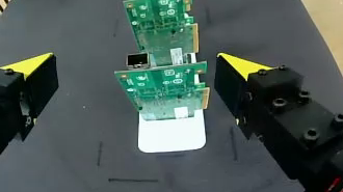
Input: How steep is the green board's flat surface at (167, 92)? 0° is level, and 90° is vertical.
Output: 90 degrees.
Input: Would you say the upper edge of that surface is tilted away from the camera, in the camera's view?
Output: No.
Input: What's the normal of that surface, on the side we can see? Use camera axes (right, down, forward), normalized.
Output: [0.07, 0.91, -0.40]
